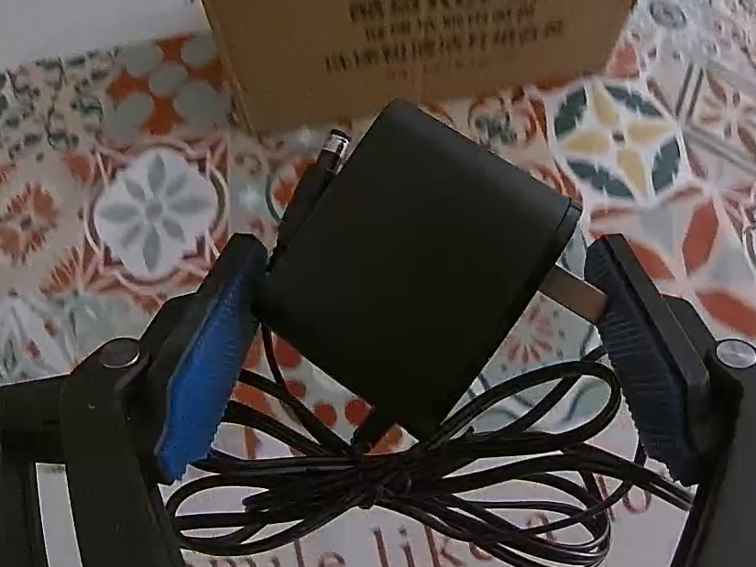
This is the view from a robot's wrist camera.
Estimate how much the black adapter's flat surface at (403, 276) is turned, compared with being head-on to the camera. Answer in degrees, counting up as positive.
-3
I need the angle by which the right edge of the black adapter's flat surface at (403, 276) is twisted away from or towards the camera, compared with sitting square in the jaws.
6° towards the camera.
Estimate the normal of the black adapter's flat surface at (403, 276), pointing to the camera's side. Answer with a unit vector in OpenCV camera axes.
x=-0.17, y=0.07, z=-0.98
